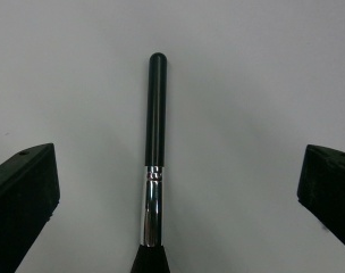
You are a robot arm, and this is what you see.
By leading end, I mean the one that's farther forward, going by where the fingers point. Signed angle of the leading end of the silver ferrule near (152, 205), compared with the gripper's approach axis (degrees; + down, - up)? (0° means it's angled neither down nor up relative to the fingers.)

-63

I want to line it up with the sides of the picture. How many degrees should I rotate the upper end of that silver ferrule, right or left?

Turn it left by 3°.

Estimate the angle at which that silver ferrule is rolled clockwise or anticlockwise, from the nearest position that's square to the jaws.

Clockwise by 4°.

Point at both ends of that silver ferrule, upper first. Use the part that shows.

(155, 167) and (150, 246)

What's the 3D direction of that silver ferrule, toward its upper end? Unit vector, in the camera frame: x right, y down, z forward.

(0.05, -0.98, 0.18)

